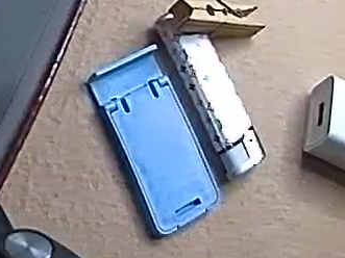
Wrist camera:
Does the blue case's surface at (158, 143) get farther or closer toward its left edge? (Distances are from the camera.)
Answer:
Closer
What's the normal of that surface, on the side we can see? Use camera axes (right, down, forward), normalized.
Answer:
[0.45, -0.30, -0.84]
